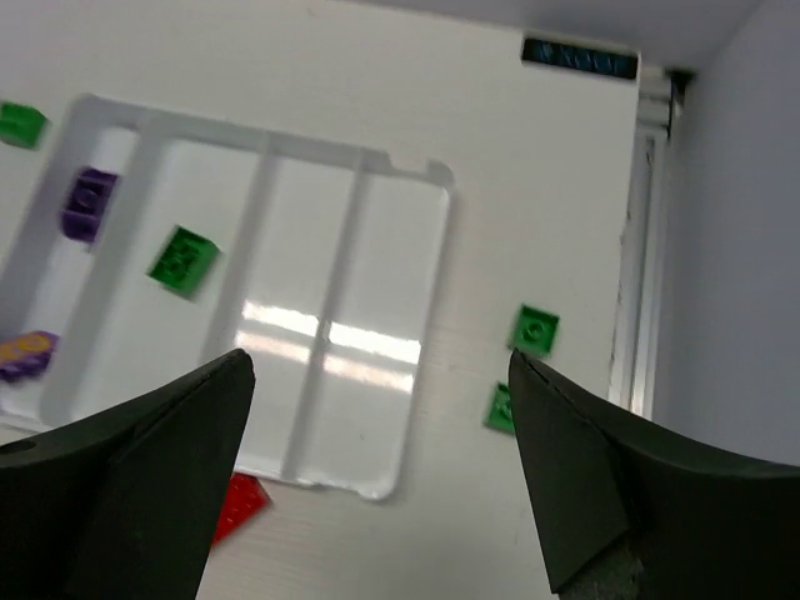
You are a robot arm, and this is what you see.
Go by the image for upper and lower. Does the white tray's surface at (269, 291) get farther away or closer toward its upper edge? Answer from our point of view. farther away
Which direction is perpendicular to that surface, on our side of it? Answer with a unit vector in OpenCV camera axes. x=0.00, y=-0.25, z=-0.97
